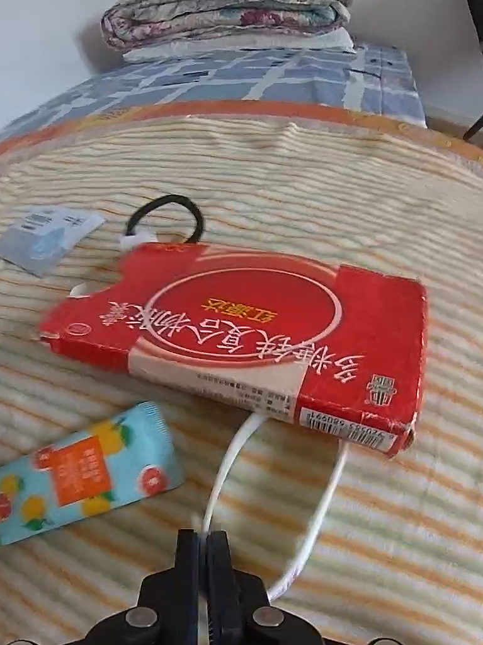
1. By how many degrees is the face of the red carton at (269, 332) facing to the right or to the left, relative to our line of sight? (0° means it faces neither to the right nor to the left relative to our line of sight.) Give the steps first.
Normal (right, down, forward): [-0.06, -0.71, -0.70]
Result: 0°
